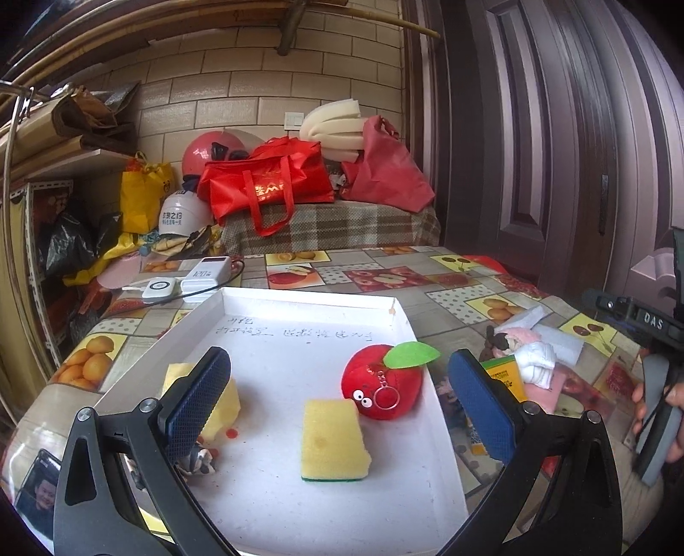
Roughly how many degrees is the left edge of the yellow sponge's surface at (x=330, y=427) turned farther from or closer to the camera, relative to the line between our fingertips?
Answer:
Closer to the camera by 2°
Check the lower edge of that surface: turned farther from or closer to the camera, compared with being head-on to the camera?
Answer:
Closer to the camera
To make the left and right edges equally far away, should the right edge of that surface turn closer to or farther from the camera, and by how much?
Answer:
Turn it closer to the camera by 2°
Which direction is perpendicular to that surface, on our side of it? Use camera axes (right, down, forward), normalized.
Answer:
[0.06, -0.93, -0.36]
